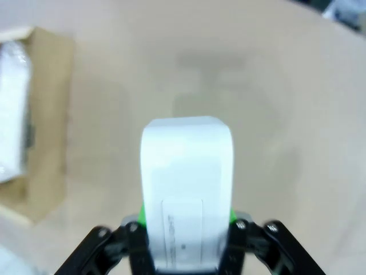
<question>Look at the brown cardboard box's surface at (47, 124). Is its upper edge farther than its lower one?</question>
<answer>No</answer>
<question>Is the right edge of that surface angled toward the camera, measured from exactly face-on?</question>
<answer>No</answer>
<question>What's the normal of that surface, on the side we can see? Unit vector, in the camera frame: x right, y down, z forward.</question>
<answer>(0.98, 0.17, -0.02)</answer>
